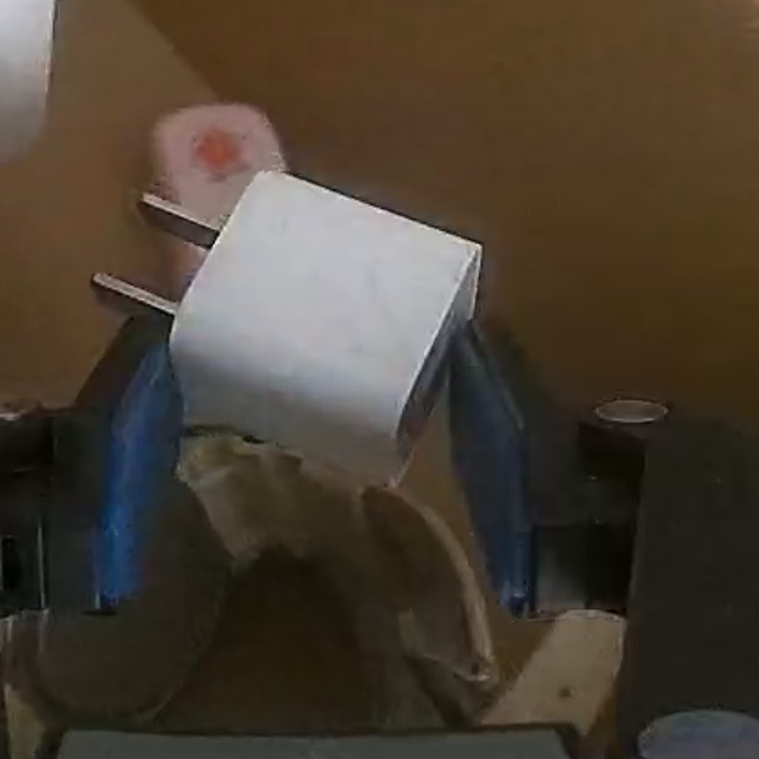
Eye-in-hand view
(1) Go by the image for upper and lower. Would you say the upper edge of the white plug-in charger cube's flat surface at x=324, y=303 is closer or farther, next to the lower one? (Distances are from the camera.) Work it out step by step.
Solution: Normal (right, down, forward): (-0.01, -0.37, -0.93)
Result: Farther.
